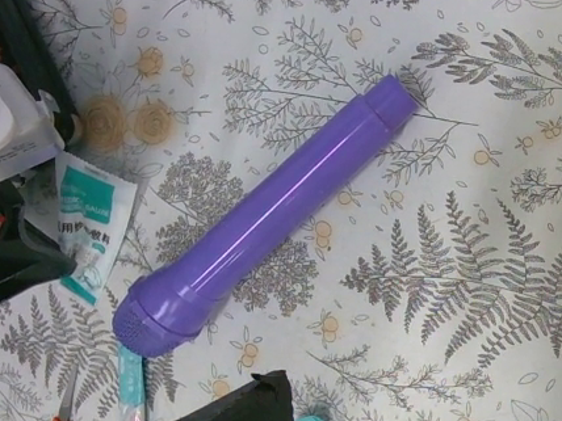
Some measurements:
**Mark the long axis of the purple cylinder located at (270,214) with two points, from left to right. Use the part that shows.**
(126,347) and (406,90)

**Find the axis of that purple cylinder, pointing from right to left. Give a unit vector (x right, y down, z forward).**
(-0.70, 0.66, 0.29)

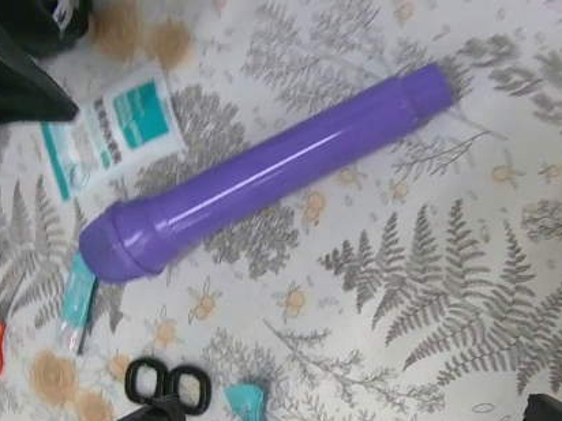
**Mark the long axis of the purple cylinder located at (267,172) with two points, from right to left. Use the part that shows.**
(445,78) and (89,268)

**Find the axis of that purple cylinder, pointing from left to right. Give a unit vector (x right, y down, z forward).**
(0.86, -0.45, -0.23)

